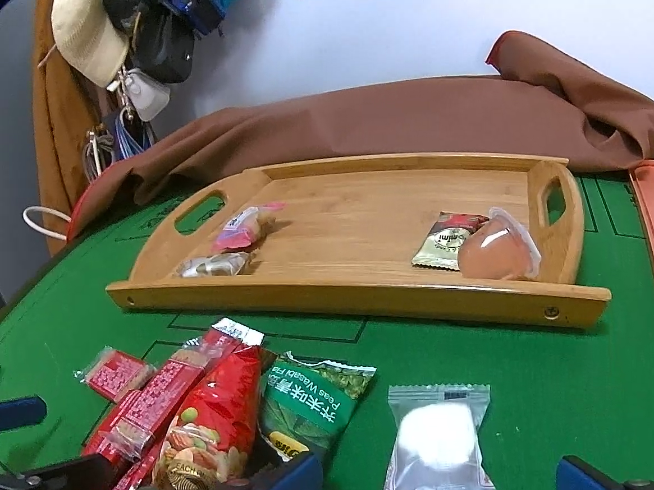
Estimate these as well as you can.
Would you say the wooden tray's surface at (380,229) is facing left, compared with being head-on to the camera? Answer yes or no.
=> yes
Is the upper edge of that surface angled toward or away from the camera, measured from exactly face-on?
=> away
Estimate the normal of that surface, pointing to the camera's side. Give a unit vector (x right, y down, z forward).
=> (-0.21, -0.88, -0.43)
